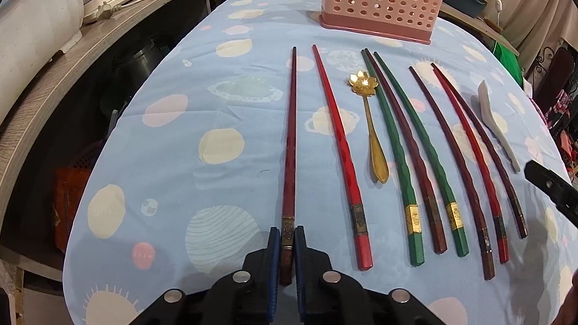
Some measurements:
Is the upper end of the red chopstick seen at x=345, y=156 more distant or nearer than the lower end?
More distant.
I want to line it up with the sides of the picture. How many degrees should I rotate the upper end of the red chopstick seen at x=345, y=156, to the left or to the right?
Turn it right by 13°.
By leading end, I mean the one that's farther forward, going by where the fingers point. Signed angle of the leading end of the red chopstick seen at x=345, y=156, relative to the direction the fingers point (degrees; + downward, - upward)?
-44
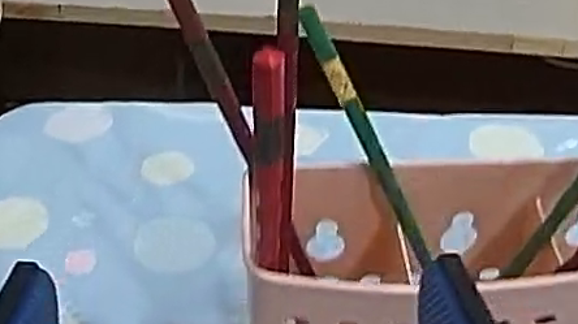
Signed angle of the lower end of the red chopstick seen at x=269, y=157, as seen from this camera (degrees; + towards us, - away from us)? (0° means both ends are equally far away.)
-47
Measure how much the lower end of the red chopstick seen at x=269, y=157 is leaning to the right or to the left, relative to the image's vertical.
Right by 1°.
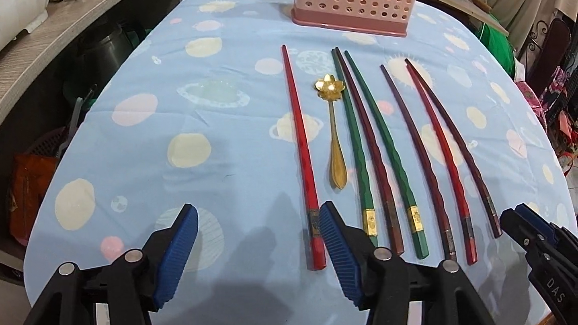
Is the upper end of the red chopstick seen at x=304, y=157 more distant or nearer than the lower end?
More distant.
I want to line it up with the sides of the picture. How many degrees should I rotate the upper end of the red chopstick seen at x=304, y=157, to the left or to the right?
Turn it right by 9°.
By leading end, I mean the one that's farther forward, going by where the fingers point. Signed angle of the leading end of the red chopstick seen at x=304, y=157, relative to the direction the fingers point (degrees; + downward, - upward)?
-37
